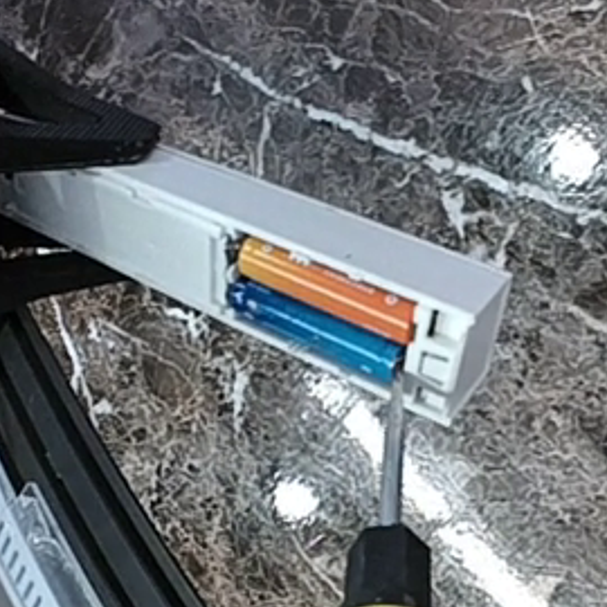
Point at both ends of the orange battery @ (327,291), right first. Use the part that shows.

(416,328) and (238,254)

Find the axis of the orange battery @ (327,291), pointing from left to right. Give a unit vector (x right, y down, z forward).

[0.83, 0.35, -0.42]

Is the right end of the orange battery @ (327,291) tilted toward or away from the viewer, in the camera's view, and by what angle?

24 degrees toward the viewer

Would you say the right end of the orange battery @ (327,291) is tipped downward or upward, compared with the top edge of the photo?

downward

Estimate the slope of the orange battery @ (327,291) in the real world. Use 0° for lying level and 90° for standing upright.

12 degrees

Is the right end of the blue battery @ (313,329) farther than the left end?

no

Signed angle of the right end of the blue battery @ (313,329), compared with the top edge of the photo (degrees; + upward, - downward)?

-24

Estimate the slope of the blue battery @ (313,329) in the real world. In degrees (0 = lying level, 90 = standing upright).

9 degrees

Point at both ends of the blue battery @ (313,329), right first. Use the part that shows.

(397,367) and (228,292)

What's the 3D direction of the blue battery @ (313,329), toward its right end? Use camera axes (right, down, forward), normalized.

[0.82, 0.35, -0.46]

